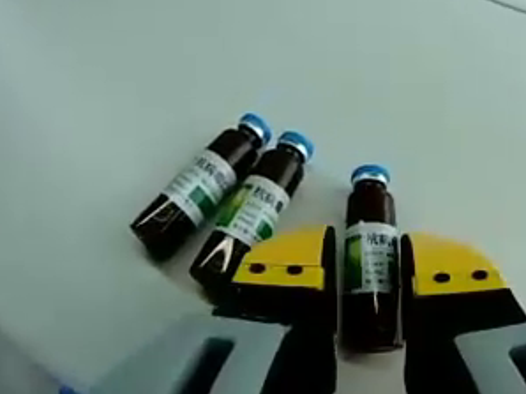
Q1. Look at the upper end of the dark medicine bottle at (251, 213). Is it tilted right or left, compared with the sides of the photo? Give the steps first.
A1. Ends: upper (304, 137); lower (199, 287)
Result: Right

